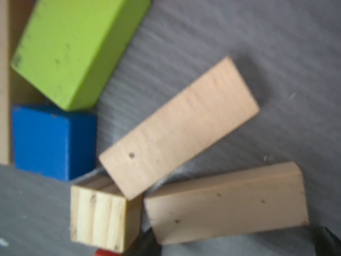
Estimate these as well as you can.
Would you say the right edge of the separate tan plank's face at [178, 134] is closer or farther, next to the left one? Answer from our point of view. Closer.
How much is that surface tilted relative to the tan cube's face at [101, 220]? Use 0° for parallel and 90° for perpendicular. 3 degrees.
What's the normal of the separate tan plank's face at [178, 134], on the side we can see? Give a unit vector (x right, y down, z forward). x=-0.45, y=0.19, z=-0.87
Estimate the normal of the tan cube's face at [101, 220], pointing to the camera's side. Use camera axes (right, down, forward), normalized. x=-0.40, y=0.18, z=-0.90
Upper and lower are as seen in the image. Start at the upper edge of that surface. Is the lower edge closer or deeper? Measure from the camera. Deeper.
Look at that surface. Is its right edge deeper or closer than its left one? Closer.
